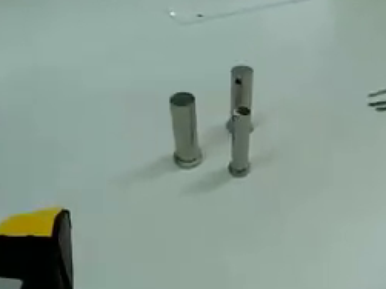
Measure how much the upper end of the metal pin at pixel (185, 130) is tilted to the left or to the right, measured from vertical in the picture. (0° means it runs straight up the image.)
left by 6 degrees
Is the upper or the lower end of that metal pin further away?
lower
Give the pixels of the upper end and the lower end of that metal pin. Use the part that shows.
(181, 92) and (189, 168)
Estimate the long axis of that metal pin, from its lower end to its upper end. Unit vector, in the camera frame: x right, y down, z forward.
x=-0.06, y=-0.71, z=-0.70
